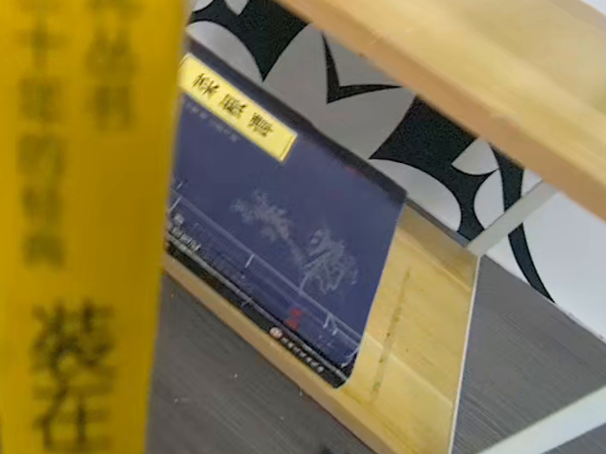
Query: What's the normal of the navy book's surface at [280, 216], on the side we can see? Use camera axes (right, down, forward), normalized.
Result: [0.50, -0.53, -0.69]
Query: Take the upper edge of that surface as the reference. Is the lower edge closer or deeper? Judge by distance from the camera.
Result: Closer
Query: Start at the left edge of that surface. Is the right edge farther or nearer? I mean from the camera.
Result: Farther
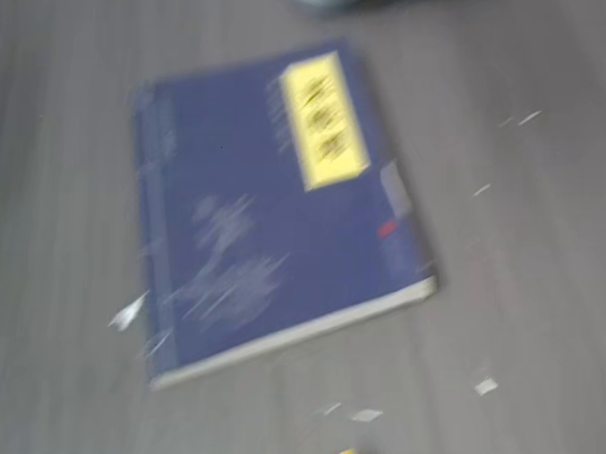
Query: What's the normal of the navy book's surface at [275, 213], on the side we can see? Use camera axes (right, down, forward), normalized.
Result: [-0.24, -0.54, -0.81]
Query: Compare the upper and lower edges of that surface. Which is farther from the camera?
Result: The upper edge
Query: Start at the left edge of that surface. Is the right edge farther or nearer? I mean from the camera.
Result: Nearer
